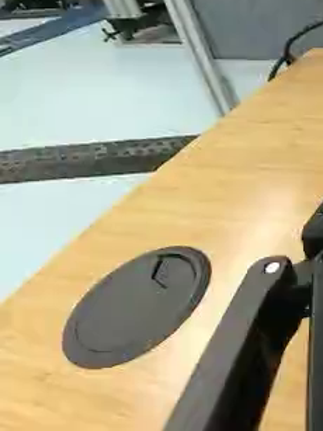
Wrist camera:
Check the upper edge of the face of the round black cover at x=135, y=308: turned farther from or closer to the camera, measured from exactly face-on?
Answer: farther
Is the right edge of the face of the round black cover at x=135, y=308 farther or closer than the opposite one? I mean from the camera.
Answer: closer
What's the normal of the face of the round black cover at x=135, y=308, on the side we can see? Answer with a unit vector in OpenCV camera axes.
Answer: (-0.45, -0.70, -0.56)
